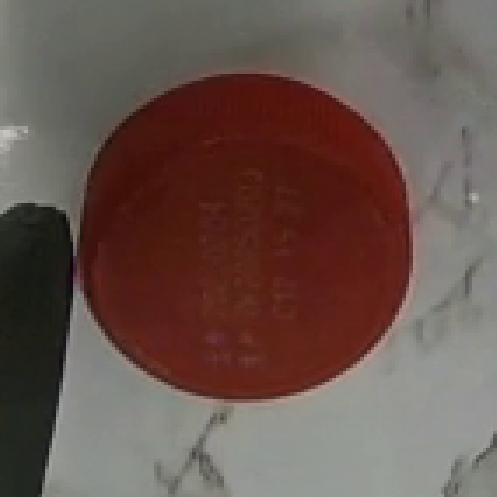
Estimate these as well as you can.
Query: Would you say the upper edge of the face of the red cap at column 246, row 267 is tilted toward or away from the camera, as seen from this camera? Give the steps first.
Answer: Normal (right, down, forward): x=-0.01, y=0.48, z=-0.88
Result: Toward
